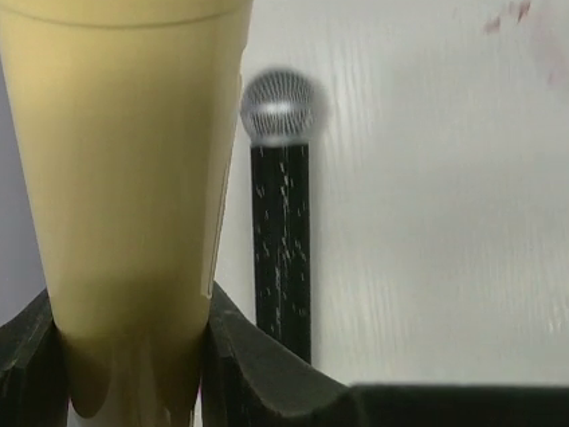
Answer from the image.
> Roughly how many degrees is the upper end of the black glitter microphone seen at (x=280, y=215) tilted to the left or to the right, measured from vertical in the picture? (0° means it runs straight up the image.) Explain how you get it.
Ends: upper (x=274, y=69); lower (x=284, y=361)
Result: 2° to the left
